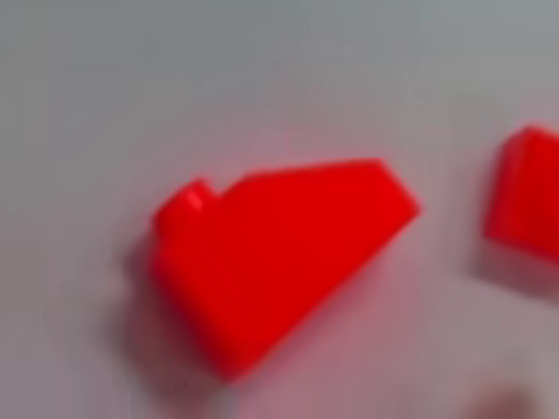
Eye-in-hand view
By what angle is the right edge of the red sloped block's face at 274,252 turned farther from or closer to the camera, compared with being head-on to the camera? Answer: 9 degrees farther.
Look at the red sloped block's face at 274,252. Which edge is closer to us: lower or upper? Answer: Lower.
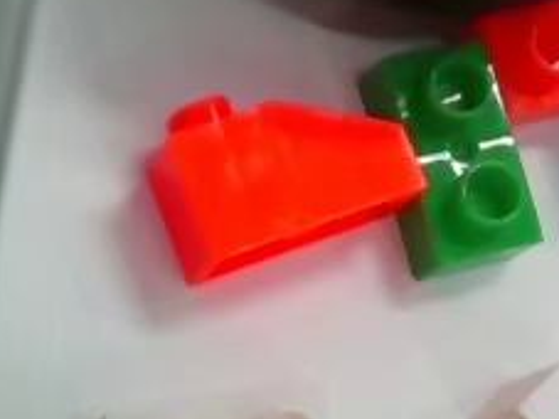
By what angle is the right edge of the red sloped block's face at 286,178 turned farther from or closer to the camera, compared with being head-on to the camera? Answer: 17 degrees farther.
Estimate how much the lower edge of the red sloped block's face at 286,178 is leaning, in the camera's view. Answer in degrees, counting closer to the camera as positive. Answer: 17
